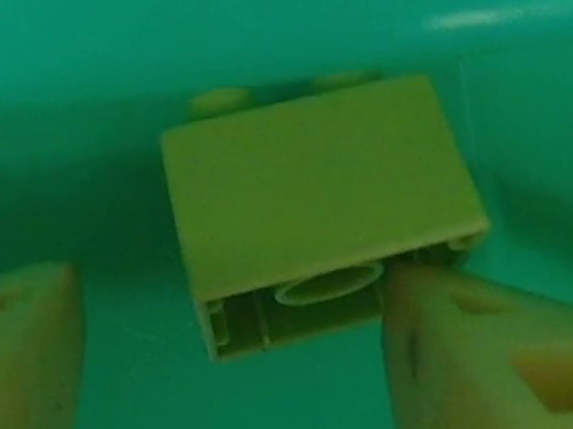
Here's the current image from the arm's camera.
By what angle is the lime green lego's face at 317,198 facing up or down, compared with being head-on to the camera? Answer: 15° up
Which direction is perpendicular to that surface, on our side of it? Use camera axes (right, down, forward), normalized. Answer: [0.01, -0.23, -0.97]
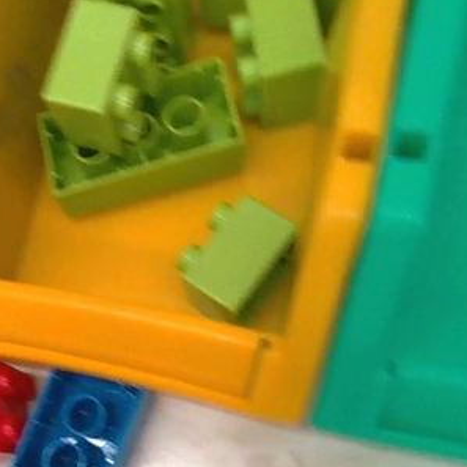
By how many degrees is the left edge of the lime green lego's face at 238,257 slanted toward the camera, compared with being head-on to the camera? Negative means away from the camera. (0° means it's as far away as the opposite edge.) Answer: -4
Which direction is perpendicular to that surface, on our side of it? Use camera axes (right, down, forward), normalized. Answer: [-0.07, -0.38, -0.92]
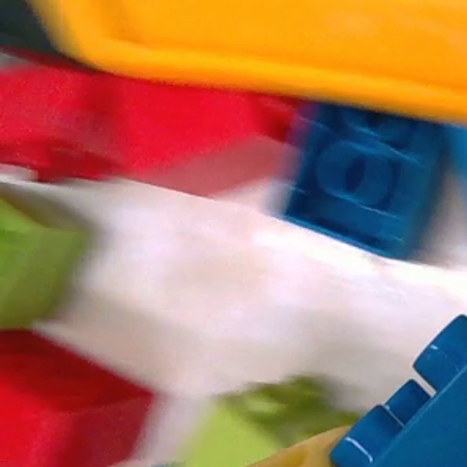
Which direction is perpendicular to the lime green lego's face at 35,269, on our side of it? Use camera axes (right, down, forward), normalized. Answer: [0.72, 0.47, -0.50]
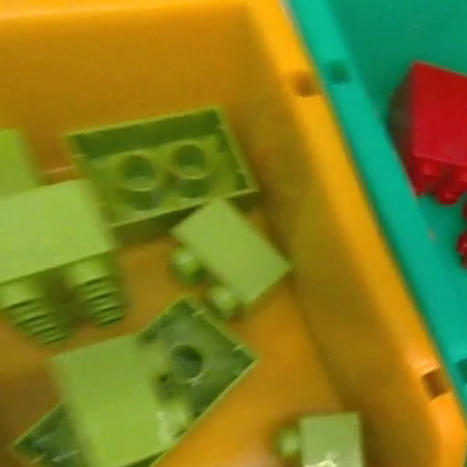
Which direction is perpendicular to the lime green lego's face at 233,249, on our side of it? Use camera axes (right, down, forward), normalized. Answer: [0.07, -0.30, -0.95]
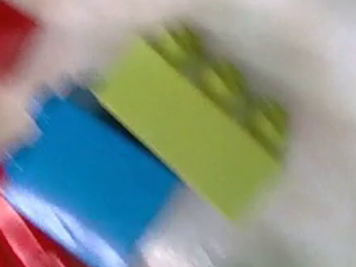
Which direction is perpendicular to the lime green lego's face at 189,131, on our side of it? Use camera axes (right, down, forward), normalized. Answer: [-0.19, 0.22, -0.96]
